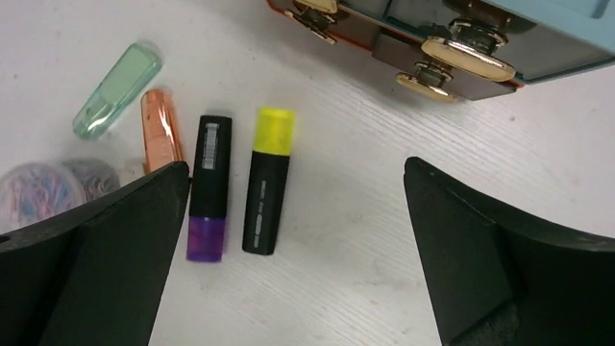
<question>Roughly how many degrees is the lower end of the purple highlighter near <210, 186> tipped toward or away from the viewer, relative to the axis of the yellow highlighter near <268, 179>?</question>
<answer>toward by 5°</answer>
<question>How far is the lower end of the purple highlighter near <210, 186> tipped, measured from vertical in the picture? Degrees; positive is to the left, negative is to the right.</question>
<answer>6</answer>
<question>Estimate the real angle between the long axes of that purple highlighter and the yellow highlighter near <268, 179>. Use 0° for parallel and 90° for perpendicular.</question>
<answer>6°</answer>
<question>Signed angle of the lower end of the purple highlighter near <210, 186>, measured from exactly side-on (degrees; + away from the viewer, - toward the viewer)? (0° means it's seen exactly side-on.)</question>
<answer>7</answer>
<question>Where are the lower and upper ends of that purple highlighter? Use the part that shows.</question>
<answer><202, 261> and <217, 116></answer>
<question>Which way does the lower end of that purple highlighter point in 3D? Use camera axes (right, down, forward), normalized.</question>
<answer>x=-0.09, y=0.99, z=0.06</answer>
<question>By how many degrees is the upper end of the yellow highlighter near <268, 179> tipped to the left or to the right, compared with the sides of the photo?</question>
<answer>right by 8°</answer>
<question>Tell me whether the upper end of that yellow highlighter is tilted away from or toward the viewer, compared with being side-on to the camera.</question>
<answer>toward</answer>
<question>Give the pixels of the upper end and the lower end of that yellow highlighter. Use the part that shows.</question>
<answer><278, 108> and <258, 254></answer>
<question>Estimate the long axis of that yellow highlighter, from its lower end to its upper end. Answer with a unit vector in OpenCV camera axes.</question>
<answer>x=0.14, y=-0.98, z=-0.14</answer>
